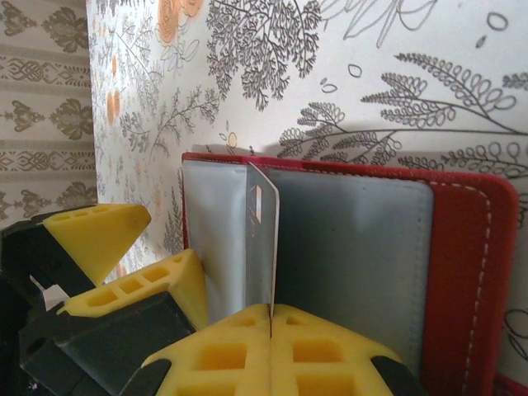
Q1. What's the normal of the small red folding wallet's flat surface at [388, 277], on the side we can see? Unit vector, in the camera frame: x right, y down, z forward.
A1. x=-0.78, y=0.10, z=-0.62

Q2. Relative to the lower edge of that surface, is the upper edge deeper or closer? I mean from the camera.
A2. Closer.

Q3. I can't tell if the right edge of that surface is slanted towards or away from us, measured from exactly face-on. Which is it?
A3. Towards us.

